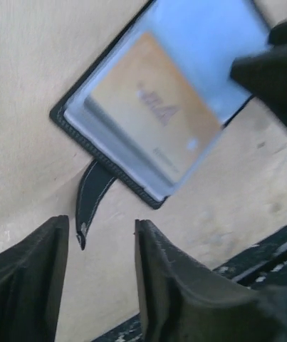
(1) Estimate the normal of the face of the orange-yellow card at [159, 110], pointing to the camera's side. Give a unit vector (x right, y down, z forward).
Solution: (0.44, 0.20, -0.88)
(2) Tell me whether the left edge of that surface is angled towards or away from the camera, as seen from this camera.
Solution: Towards
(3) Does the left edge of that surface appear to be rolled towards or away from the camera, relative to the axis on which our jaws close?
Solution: Towards
